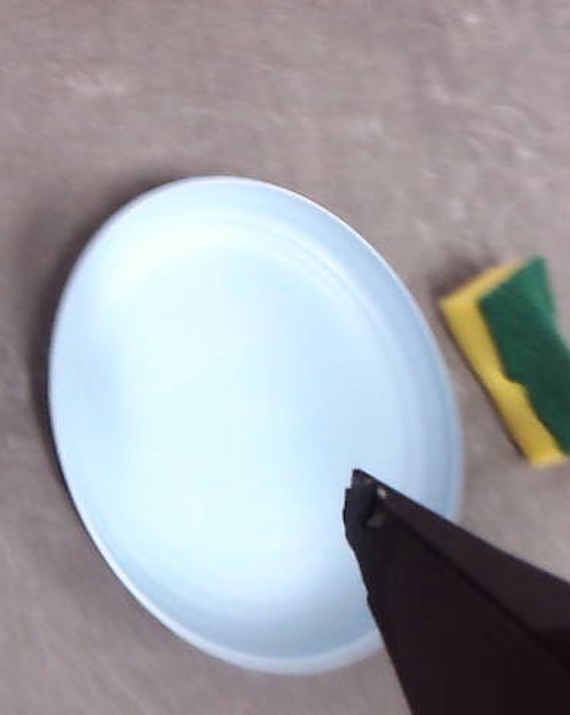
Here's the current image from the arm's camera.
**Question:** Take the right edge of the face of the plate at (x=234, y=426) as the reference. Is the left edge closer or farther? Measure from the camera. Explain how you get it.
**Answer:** Normal (right, down, forward): (0.58, -0.25, -0.78)
Result: Closer

